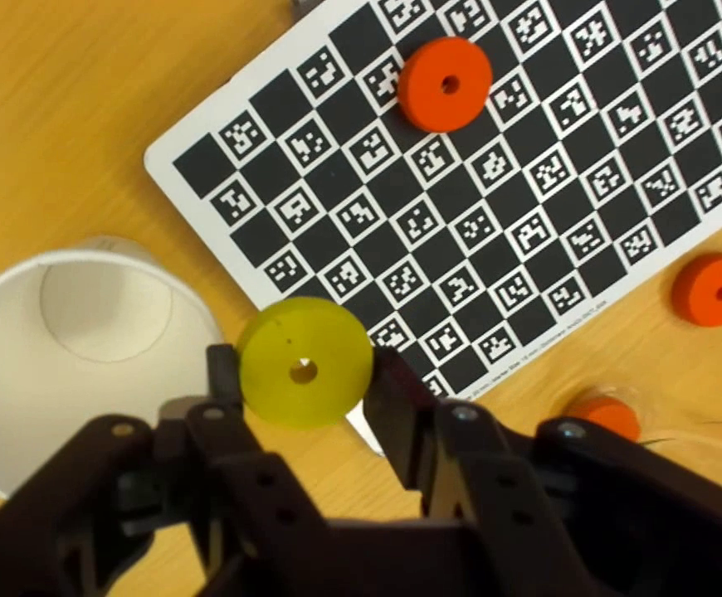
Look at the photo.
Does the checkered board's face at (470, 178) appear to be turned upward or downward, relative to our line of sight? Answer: Downward.
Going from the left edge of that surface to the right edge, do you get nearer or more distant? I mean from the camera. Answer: More distant.
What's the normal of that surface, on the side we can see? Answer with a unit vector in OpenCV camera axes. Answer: x=0.36, y=0.33, z=-0.87
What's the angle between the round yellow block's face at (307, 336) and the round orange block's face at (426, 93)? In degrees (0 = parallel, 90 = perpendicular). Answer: 8 degrees.
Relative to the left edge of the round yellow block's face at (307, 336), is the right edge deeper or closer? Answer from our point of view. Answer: Deeper.
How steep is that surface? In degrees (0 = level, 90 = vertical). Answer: 4 degrees.
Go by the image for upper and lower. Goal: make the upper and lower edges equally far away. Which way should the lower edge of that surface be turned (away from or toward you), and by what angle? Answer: Turn it 15 degrees toward me.
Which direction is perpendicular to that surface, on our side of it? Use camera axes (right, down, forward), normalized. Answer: x=0.32, y=0.20, z=-0.93
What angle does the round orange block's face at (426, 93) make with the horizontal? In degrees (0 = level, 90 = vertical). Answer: 5 degrees.
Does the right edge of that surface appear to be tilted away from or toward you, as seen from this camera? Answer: Away from me.
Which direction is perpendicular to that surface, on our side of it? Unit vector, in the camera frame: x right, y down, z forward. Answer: x=0.36, y=0.31, z=-0.88
